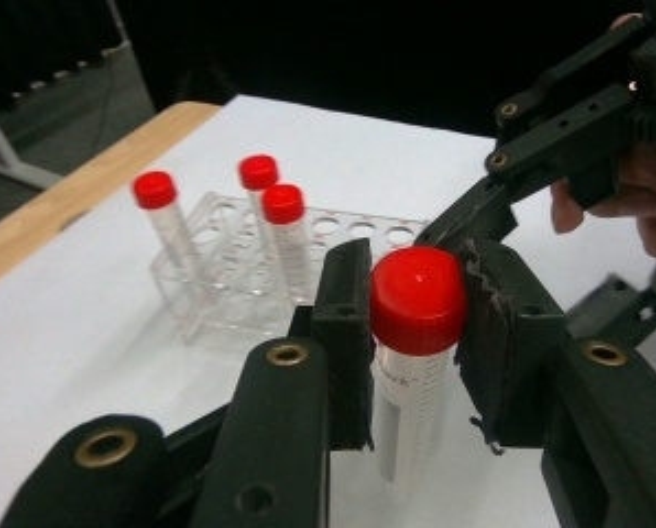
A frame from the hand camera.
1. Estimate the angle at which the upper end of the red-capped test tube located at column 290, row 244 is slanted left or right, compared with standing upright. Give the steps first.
Ends: upper column 277, row 183; lower column 303, row 303
Axis, lower to upper (right, down, forward): x=-0.09, y=-0.69, z=-0.72
Up: x=-0.09, y=-0.71, z=-0.70
Result: 0°.
